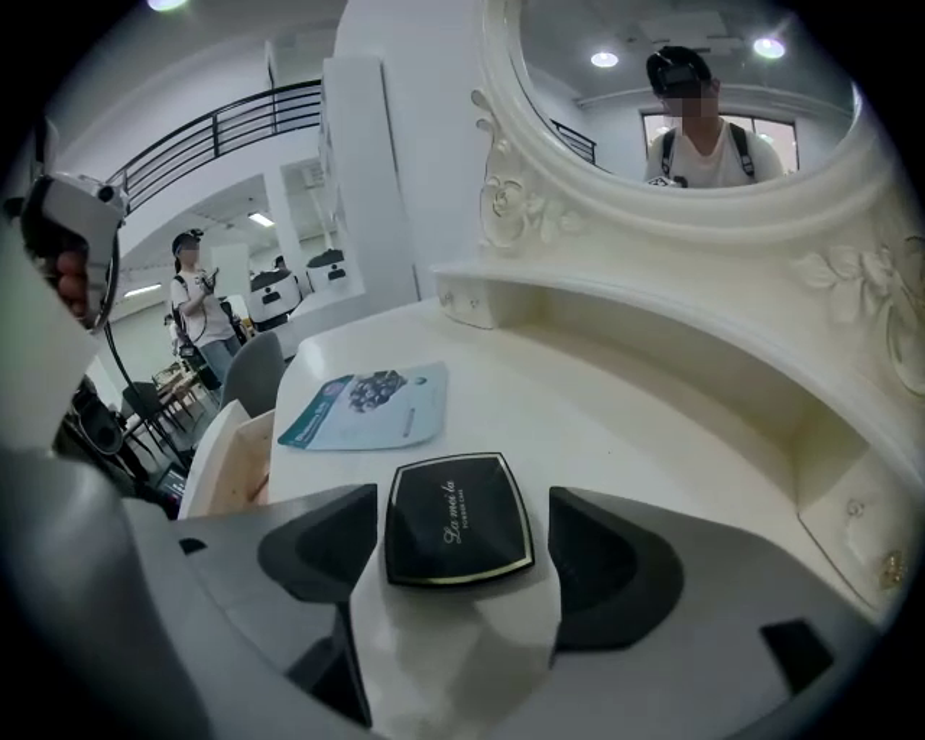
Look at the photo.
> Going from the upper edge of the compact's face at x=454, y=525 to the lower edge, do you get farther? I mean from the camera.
nope
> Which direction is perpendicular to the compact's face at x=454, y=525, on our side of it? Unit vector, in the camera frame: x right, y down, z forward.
(-0.06, -0.87, -0.49)
